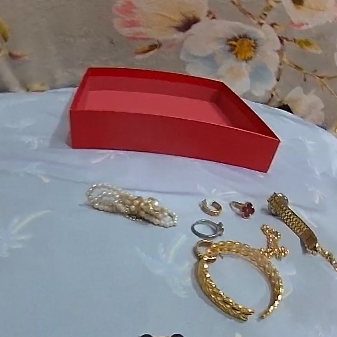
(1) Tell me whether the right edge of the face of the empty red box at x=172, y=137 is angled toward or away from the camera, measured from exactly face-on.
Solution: away from the camera
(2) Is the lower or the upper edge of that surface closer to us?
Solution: the upper edge
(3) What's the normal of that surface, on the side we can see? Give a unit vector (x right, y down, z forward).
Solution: (0.12, 0.51, -0.85)
